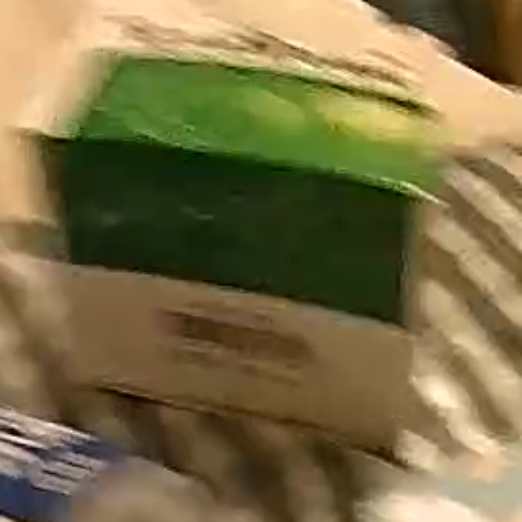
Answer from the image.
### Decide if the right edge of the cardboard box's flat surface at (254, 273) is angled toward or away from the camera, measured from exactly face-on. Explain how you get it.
Normal (right, down, forward): (-0.21, 0.46, -0.86)
Result: Toward

